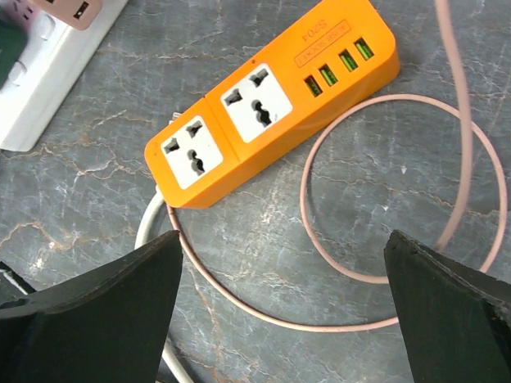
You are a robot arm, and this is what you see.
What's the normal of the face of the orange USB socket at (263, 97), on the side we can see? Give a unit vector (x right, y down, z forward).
x=-0.42, y=-0.03, z=-0.91
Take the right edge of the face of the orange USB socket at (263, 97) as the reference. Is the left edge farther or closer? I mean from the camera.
farther
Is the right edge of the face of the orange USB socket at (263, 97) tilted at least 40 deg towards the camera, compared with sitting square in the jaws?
no
